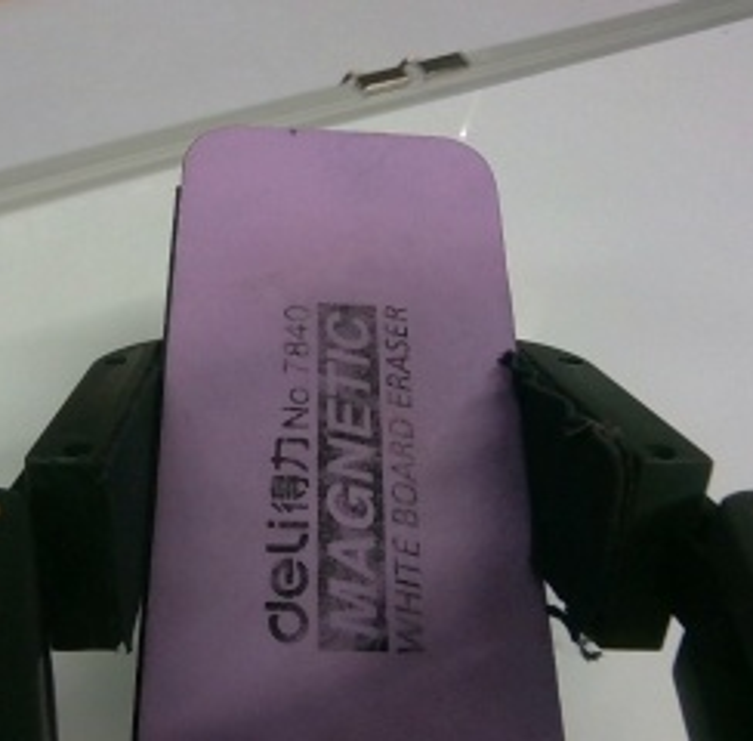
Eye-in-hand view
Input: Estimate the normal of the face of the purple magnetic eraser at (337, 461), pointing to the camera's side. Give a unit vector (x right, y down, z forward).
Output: x=0.20, y=-0.37, z=-0.91
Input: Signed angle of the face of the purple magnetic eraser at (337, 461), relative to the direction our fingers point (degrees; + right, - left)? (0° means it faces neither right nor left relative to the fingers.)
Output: 4
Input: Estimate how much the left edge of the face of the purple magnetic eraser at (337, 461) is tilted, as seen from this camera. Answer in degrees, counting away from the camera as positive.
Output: -9
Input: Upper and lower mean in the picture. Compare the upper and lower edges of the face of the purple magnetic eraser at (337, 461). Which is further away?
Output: upper
